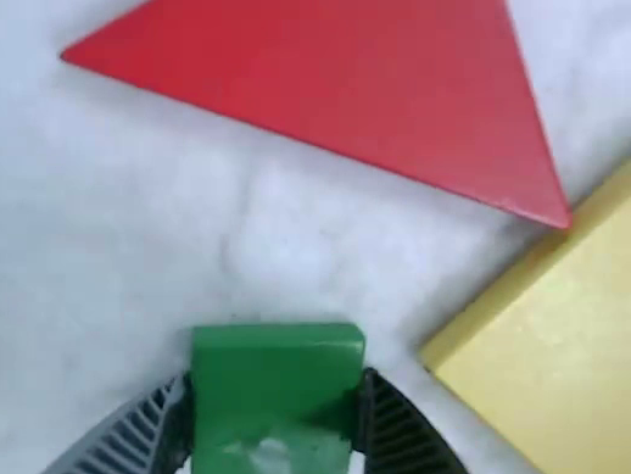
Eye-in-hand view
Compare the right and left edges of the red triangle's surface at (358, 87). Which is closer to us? the left edge
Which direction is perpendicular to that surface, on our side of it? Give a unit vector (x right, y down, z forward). (0.14, 0.23, -0.96)
